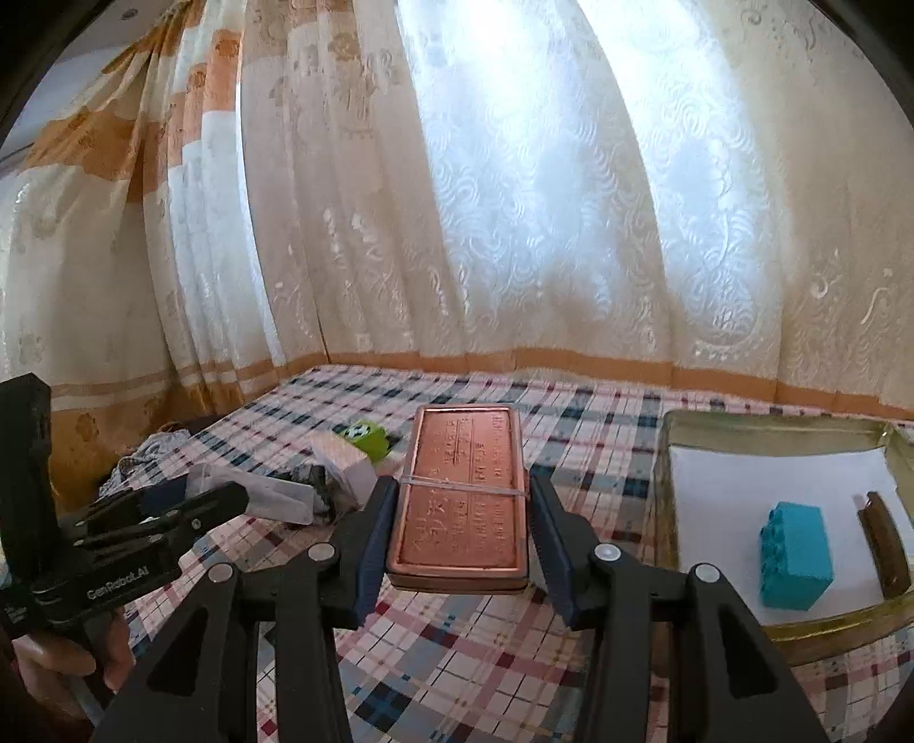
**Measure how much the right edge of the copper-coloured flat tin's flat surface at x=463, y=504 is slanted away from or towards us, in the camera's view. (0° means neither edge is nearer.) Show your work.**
Normal (right, down, forward): [-0.07, -0.79, -0.61]
Result: towards by 4°

